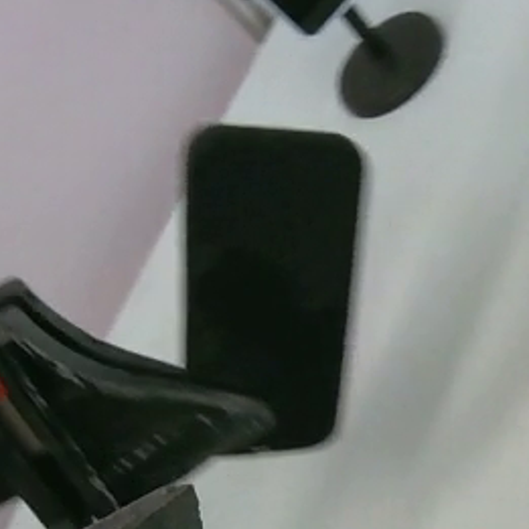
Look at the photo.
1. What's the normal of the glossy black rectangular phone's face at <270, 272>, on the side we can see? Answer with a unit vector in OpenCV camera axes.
x=0.14, y=0.30, z=-0.94
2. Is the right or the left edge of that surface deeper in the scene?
The right edge
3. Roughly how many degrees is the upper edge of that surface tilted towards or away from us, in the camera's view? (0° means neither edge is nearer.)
Towards us by 18 deg
